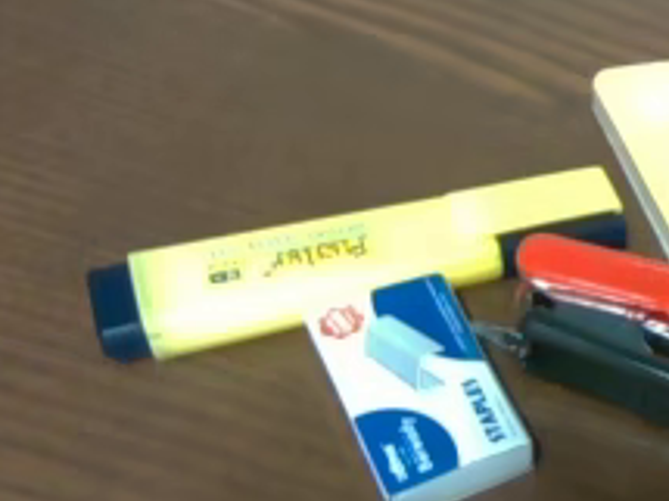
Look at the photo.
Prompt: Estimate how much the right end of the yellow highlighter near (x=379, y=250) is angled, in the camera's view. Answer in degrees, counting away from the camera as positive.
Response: 5

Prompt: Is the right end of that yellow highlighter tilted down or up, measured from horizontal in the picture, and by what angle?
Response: 13° up

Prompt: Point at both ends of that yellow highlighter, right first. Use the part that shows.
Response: (x=617, y=193) and (x=91, y=318)

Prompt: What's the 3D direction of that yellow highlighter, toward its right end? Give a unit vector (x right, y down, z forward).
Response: x=0.96, y=-0.26, z=0.05

